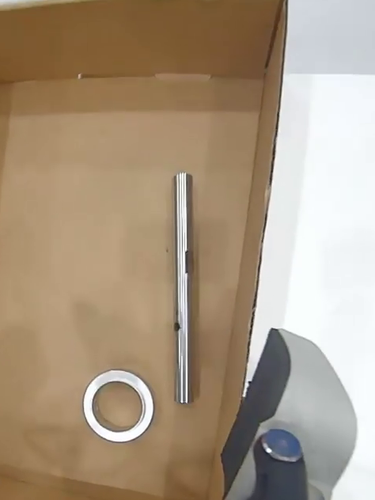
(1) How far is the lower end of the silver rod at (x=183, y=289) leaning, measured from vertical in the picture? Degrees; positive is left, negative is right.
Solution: 0
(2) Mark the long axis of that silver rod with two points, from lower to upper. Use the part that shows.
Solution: (x=181, y=403) and (x=183, y=172)
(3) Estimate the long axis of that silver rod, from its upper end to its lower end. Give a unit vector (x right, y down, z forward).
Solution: [0.01, 0.98, -0.21]
